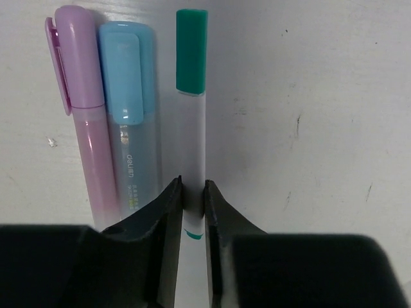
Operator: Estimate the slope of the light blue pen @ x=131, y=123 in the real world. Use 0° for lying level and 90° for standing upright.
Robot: 6°.
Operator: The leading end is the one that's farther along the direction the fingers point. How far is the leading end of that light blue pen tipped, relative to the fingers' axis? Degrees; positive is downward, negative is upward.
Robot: -71
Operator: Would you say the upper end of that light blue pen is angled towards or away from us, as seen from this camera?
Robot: Towards.
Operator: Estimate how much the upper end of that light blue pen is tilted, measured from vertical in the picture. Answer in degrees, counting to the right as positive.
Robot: -6
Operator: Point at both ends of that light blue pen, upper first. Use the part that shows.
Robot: x=121, y=21 and x=141, y=215
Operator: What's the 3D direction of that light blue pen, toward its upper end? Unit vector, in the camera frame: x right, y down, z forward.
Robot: x=0.06, y=-0.86, z=-0.51
